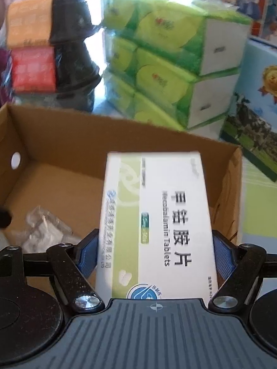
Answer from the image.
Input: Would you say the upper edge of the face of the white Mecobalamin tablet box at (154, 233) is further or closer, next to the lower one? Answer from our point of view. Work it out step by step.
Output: Normal (right, down, forward): x=-0.05, y=-0.53, z=-0.85
Result: Further.
